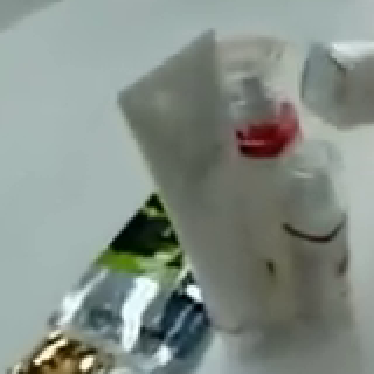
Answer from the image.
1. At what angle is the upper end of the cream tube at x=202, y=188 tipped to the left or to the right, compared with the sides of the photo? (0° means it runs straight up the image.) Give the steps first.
Ends: upper x=157, y=48; lower x=248, y=328
Result: to the left by 18 degrees
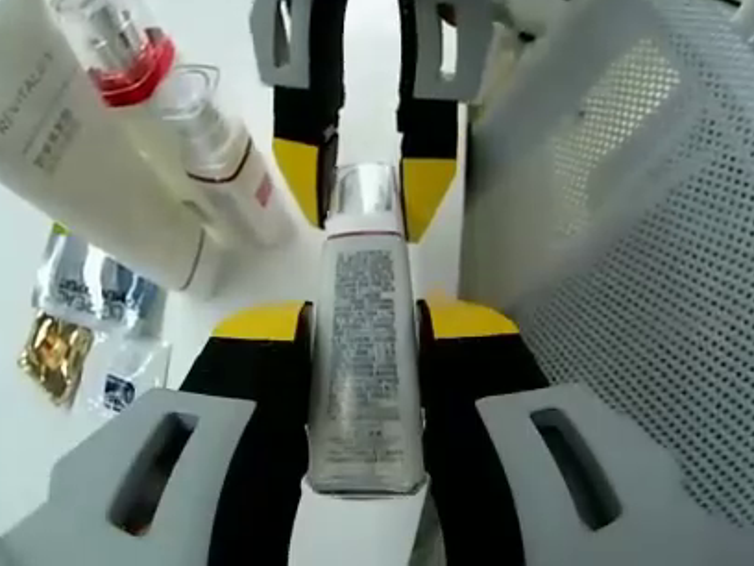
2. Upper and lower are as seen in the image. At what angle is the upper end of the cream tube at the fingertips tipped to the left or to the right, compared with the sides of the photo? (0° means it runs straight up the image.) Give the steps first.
Ends: upper x=369, y=163; lower x=362, y=495
Result: to the right by 1 degree
